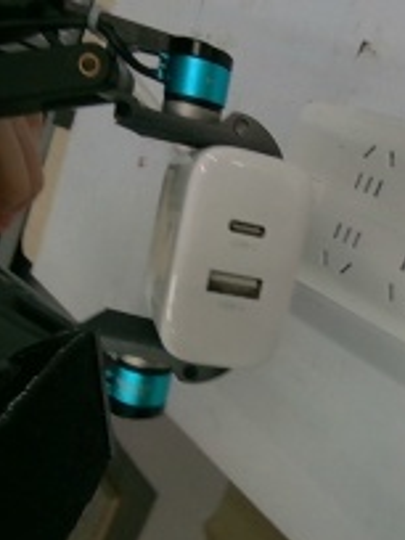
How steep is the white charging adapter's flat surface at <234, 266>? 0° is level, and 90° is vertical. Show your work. Normal (right, down, forward): (0.07, 0.13, -0.99)
Up: (-0.76, -0.17, -0.63)
Result: 57 deg
